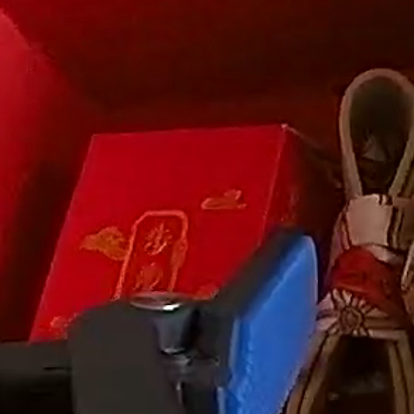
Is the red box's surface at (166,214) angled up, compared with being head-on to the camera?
Yes.

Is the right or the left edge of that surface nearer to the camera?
The right edge.

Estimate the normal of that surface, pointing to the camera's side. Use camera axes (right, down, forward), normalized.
x=-0.46, y=-0.43, z=-0.78

